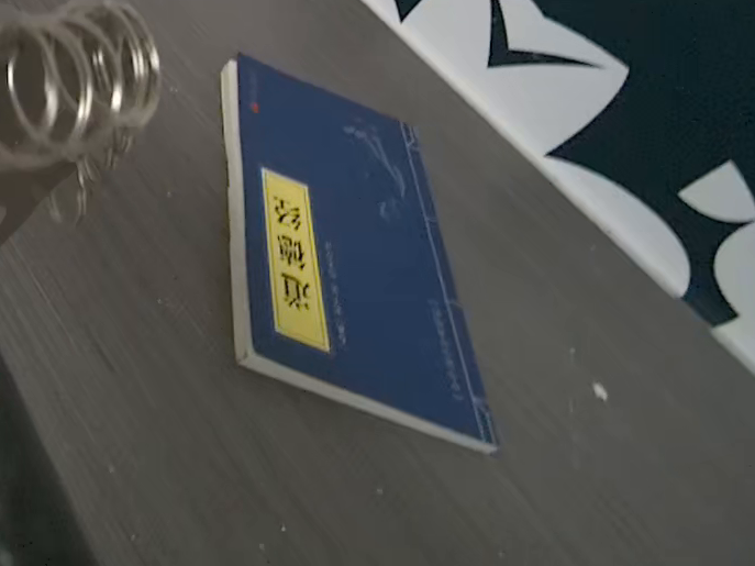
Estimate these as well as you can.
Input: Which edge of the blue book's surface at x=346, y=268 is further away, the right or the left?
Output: right
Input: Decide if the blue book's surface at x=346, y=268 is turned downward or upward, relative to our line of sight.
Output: up
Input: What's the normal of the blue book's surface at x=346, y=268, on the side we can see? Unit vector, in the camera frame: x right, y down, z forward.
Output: x=0.60, y=-0.41, z=-0.69
